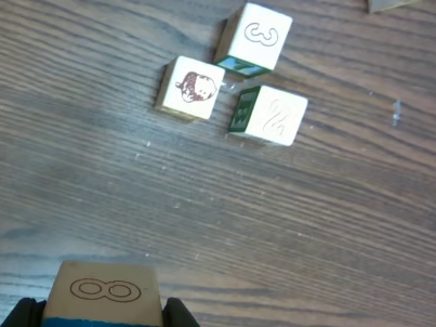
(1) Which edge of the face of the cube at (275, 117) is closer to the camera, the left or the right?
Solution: Left
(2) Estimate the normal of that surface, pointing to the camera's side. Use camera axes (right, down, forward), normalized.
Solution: [0.31, 0.08, -0.95]
